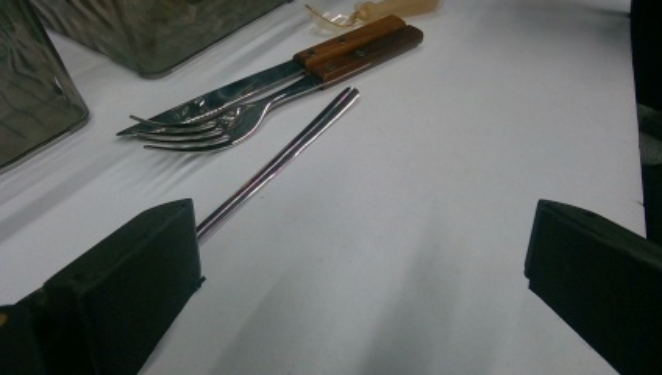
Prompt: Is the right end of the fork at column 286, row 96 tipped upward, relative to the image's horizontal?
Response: yes

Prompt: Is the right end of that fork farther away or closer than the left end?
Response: farther away

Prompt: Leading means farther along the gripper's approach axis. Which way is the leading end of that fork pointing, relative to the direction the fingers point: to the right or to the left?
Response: right

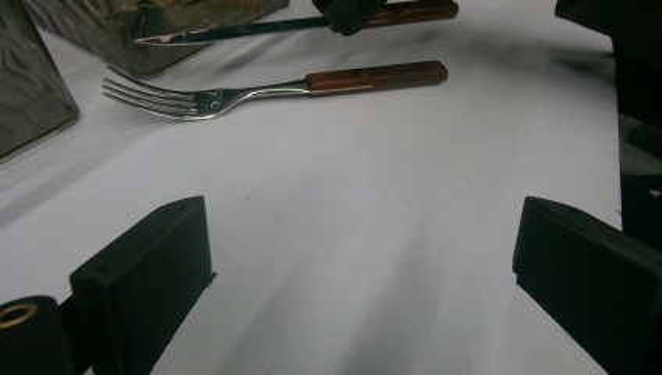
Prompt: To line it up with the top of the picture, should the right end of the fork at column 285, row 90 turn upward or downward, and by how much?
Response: turn it down by 8 degrees

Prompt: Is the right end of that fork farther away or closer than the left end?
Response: farther away

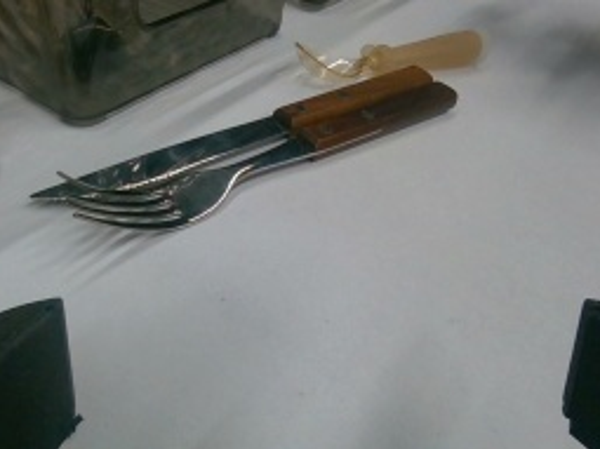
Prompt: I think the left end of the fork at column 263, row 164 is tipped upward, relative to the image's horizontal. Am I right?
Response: no

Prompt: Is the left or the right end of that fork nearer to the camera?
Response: left

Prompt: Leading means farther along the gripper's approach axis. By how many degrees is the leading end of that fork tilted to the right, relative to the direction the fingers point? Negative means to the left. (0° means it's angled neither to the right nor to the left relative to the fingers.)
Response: 55

